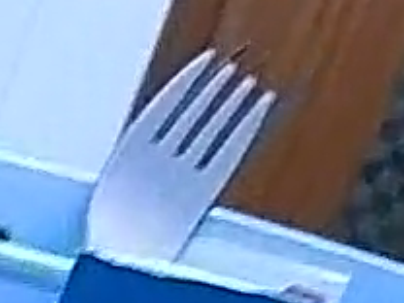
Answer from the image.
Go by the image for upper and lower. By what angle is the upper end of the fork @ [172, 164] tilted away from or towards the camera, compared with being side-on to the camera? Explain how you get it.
Ends: upper [238, 64]; lower [107, 265]
Axis, lower to upper (right, down, forward): (0.55, -0.84, 0.03)
Result: 0°
